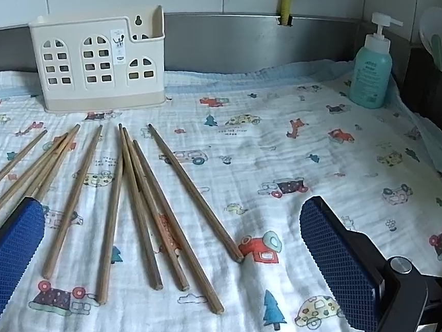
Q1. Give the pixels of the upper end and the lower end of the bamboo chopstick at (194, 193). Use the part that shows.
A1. (149, 123) and (241, 261)

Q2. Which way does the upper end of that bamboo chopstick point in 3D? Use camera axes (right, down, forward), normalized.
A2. [-0.48, -0.57, 0.67]

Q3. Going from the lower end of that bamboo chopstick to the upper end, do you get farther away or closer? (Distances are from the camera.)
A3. Farther away.

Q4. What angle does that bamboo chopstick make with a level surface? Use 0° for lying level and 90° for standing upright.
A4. 0°.

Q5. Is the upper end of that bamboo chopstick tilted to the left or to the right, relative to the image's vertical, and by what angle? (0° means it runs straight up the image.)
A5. To the left by 34°.

